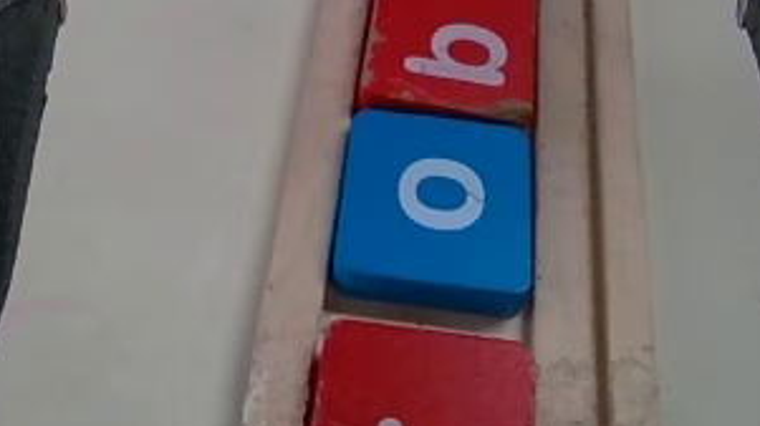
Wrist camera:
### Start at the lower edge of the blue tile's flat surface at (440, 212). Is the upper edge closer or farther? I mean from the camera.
farther

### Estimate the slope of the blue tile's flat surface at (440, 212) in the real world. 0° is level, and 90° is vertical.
1 deg

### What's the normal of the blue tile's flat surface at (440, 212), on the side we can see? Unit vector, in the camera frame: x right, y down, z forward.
[0.05, -0.49, -0.87]

